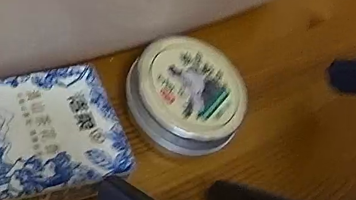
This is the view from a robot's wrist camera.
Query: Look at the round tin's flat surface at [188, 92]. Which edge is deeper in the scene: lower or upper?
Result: The upper edge.
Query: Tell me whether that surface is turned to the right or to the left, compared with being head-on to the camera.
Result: To the right.
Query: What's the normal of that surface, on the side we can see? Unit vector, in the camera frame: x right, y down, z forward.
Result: (0.41, -0.54, -0.73)
